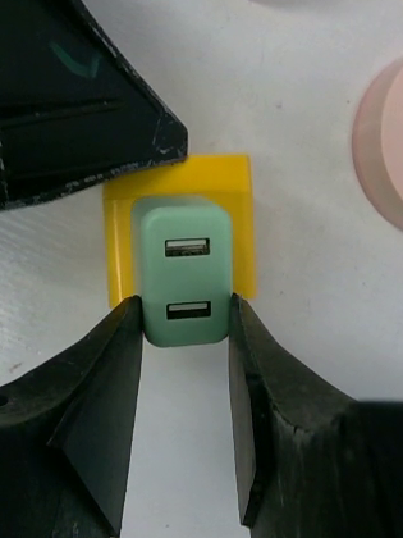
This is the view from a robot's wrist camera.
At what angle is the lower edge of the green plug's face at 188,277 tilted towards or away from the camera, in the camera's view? away by 6°
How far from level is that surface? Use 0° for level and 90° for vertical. 3°
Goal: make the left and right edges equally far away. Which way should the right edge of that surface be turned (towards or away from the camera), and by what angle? turn it towards the camera by 12°
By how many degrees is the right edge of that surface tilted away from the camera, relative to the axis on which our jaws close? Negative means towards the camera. 14
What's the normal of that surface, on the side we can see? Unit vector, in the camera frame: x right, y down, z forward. [0.23, 0.08, -0.97]
